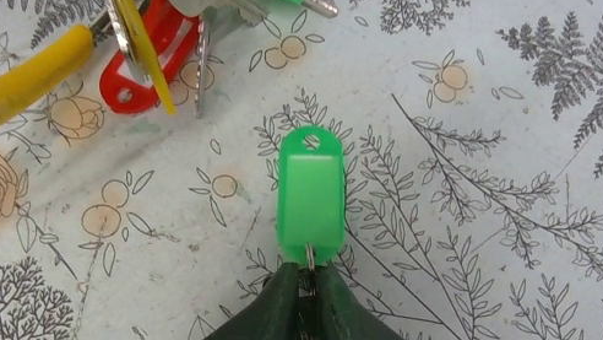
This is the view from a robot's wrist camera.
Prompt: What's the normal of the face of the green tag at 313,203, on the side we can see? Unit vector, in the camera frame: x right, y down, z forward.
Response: (0.11, -0.25, -0.96)

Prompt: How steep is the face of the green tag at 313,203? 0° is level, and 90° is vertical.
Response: 6°

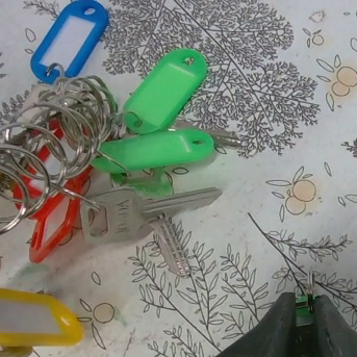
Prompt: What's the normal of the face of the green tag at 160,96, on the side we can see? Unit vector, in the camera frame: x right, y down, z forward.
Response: (-0.25, -0.45, -0.86)

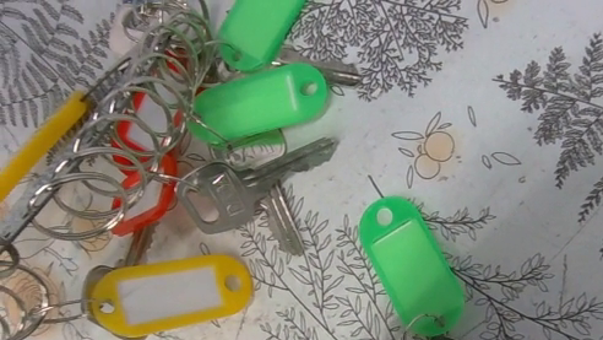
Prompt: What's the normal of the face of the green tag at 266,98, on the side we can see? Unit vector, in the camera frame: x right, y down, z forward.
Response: (-0.23, -0.34, -0.91)

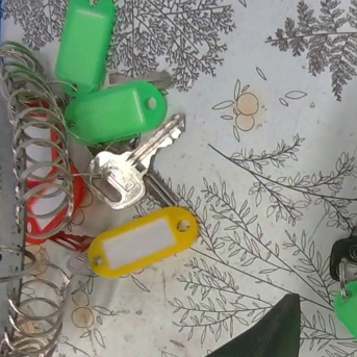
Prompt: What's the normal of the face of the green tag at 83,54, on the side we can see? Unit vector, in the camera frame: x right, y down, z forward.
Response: (-0.51, -0.02, -0.86)

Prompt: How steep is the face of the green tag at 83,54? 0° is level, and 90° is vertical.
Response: 1°

